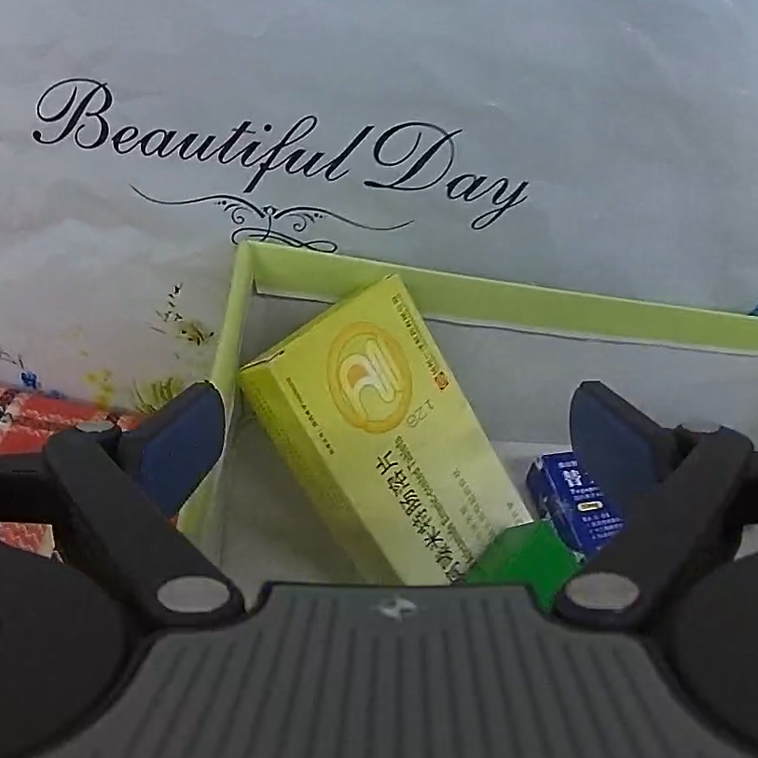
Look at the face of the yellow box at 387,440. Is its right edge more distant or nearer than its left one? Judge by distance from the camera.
more distant
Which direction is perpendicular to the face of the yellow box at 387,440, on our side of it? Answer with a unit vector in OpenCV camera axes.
[0.65, -0.17, -0.74]
